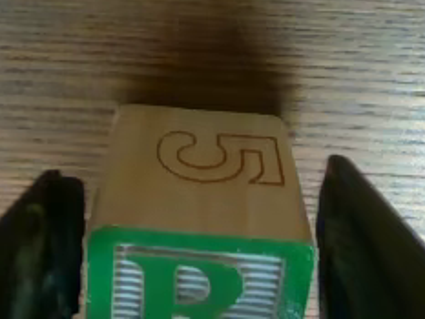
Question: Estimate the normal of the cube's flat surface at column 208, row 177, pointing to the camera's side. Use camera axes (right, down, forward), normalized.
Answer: (0.11, -0.77, -0.62)

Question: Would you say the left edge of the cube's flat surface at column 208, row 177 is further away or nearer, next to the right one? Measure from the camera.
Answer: nearer

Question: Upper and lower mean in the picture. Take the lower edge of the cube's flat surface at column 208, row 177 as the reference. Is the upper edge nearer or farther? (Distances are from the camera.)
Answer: farther

